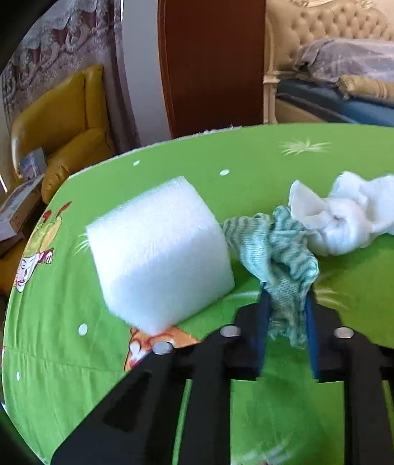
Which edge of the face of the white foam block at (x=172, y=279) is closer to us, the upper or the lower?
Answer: Upper
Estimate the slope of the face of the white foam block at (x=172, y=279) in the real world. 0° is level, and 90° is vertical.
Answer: 88 degrees
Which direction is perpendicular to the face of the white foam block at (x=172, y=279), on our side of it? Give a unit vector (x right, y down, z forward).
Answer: [0.38, 0.56, -0.74]
